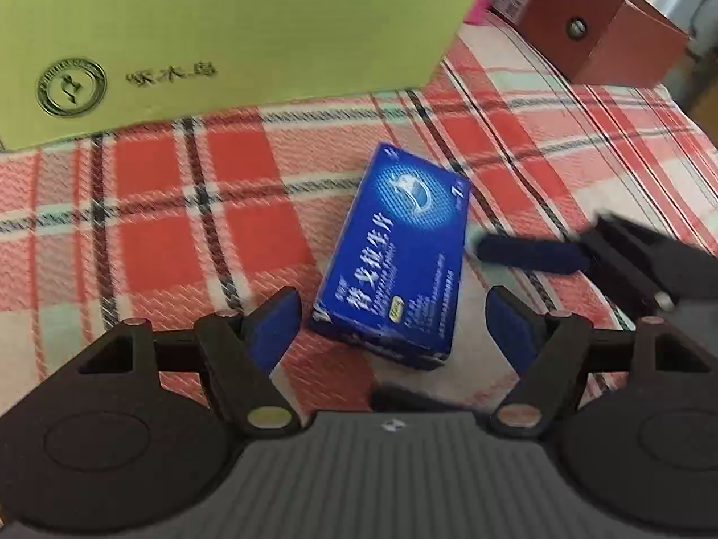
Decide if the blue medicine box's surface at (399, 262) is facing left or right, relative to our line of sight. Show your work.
Normal (right, down, forward): [0.30, -0.50, -0.81]
Result: Right.

